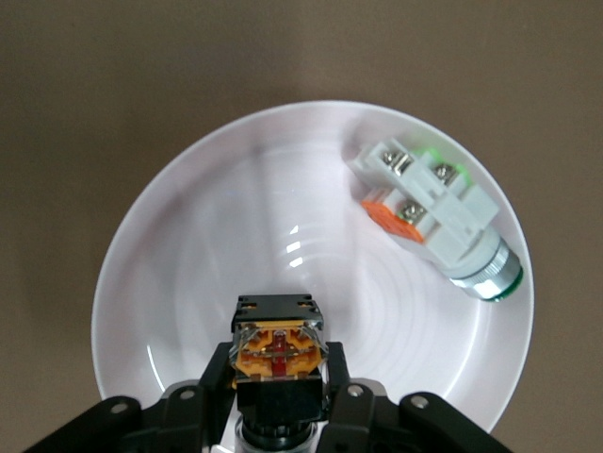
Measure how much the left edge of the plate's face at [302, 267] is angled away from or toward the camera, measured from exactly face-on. 11 deg toward the camera
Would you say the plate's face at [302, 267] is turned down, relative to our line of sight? yes
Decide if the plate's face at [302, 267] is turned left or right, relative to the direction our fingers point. right
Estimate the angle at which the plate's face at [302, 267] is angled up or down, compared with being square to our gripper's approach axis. 2 deg down
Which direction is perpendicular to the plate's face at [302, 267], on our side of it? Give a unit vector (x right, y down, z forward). x=0.18, y=0.14, z=-0.97
